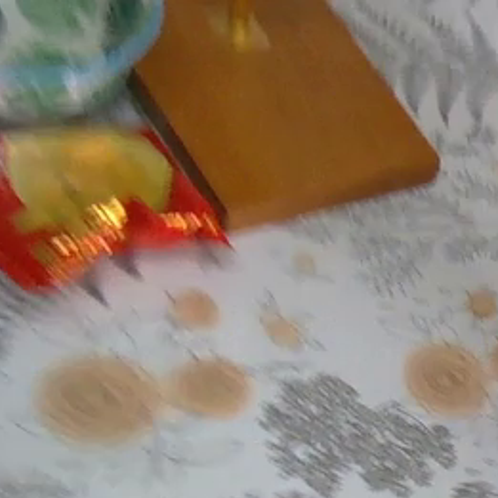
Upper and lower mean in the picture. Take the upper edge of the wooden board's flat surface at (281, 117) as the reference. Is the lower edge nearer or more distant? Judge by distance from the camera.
nearer

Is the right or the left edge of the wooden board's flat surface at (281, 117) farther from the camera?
right

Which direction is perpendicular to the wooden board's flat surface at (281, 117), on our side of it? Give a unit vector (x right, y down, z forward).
[0.08, -0.61, -0.79]

